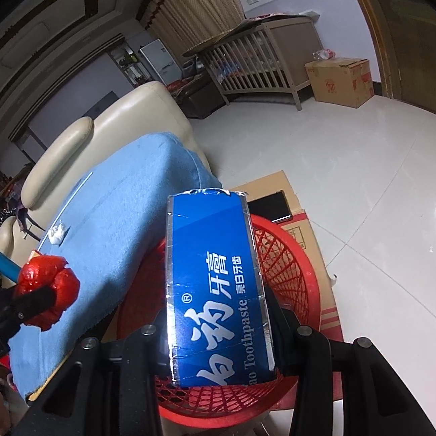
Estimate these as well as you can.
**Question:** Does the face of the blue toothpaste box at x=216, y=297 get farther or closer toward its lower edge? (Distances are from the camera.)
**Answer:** Closer

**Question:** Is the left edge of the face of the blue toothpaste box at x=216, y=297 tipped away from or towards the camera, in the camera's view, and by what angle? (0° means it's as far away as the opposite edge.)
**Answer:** 1 degree towards the camera

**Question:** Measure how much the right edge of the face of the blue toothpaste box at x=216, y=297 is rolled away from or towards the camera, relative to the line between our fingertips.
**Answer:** 3 degrees away from the camera

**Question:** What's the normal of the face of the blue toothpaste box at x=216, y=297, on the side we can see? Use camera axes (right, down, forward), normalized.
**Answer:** (0.03, -0.54, -0.84)

